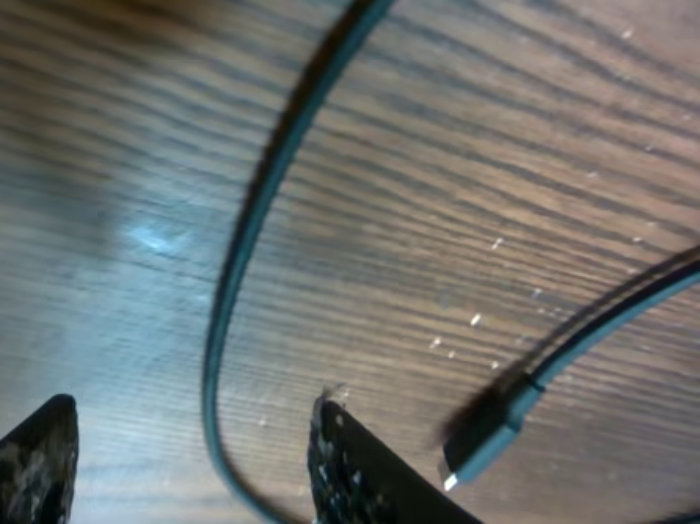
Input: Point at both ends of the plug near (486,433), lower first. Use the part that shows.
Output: (440,484) and (533,381)
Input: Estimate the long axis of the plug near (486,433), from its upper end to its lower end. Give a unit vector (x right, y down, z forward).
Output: [-0.50, 0.82, 0.28]
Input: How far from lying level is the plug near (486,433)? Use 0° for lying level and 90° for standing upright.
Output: 10°
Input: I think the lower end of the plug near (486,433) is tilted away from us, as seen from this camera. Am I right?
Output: Yes
